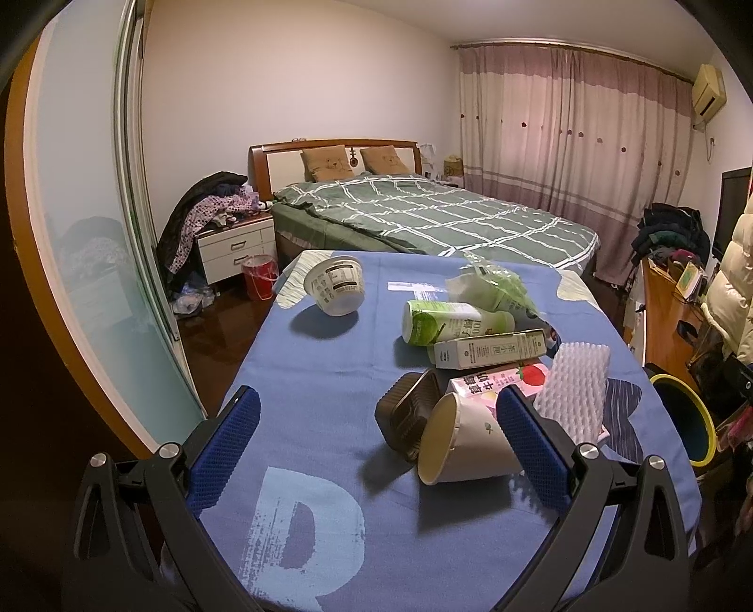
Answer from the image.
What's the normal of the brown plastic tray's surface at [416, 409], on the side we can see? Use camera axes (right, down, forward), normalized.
[0.67, 0.02, -0.74]
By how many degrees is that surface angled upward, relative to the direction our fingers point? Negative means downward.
13
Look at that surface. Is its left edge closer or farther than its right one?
closer
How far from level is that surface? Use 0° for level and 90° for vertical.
66 deg
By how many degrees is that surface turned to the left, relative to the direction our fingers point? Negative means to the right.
-42
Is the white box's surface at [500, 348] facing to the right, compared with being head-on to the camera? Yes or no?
yes
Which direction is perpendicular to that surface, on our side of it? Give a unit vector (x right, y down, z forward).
[0.12, -0.26, -0.96]
